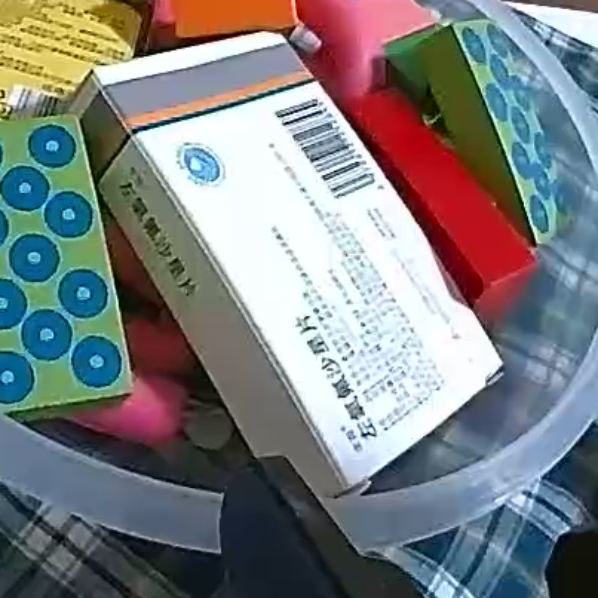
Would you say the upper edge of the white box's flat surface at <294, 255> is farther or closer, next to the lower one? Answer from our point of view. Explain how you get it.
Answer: Normal (right, down, forward): [0.56, -0.45, -0.70]
Result: Farther.
